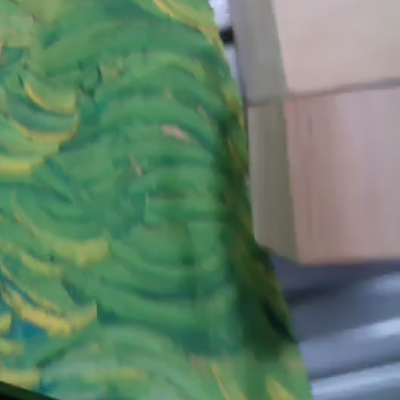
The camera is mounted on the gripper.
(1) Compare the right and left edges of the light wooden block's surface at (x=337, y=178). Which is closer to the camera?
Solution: the left edge
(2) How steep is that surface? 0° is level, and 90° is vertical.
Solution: 4°
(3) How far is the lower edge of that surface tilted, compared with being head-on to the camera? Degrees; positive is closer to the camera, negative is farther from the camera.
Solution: -3
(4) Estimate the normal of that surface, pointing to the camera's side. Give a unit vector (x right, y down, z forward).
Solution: (0.13, 0.08, -0.99)
